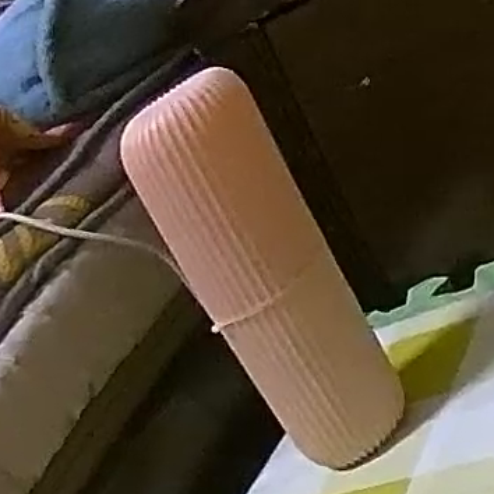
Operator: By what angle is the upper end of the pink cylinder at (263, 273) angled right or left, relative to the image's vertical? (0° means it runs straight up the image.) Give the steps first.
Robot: Ends: upper (171, 87); lower (368, 455)
Result: 28° left.
